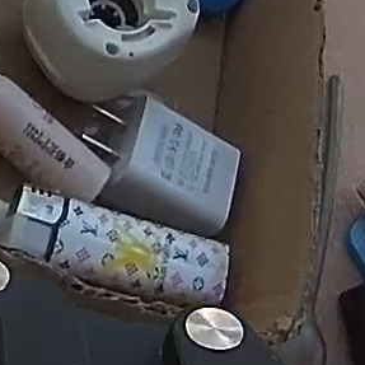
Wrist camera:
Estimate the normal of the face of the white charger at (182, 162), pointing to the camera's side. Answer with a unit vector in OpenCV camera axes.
x=0.60, y=-0.31, z=-0.74
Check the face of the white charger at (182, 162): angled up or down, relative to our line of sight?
Up.
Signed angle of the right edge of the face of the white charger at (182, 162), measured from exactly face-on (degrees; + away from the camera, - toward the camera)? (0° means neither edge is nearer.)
39
